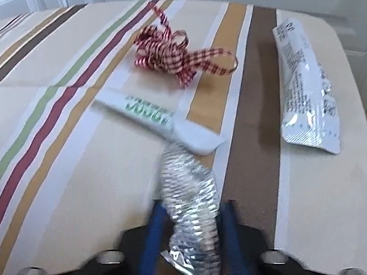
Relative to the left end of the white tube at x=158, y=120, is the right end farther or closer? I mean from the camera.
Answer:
closer
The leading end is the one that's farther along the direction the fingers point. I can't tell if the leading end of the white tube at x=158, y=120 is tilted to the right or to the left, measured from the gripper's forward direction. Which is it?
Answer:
left
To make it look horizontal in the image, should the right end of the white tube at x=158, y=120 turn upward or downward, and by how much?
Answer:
turn it up by 27°
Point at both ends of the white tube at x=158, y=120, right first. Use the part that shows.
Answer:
x=219, y=150 and x=98, y=90
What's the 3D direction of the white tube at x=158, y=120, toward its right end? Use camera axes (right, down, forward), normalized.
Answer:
x=0.82, y=0.42, z=-0.40
